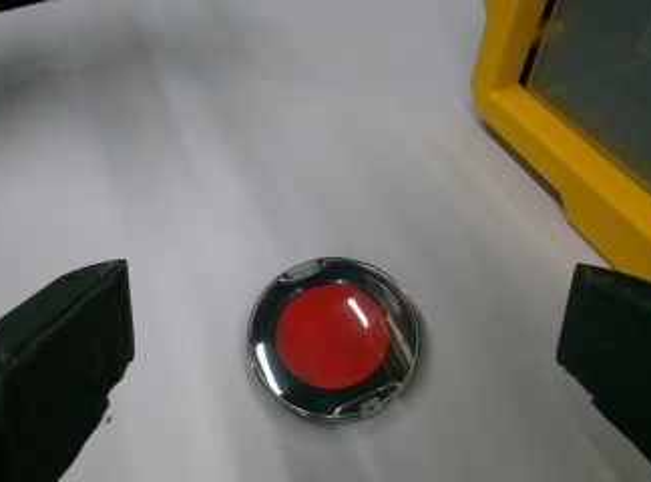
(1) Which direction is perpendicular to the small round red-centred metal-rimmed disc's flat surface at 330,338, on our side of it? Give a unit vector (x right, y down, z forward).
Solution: [-0.04, -0.58, -0.81]
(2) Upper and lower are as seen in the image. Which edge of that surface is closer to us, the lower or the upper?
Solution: Lower
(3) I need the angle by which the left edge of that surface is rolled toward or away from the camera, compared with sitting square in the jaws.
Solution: 5 degrees away
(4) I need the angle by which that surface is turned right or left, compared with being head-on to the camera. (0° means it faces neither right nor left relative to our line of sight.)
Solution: 2 degrees left
